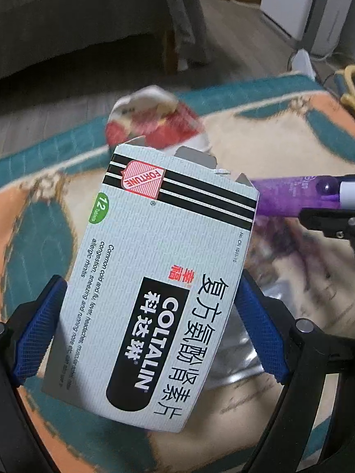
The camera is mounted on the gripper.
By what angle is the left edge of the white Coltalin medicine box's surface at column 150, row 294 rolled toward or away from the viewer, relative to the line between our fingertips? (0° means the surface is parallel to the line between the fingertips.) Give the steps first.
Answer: Normal (right, down, forward): x=0.16, y=-0.16, z=-0.97
Line between the fingertips: x=0.99, y=0.00, z=0.12
Result: toward by 3°
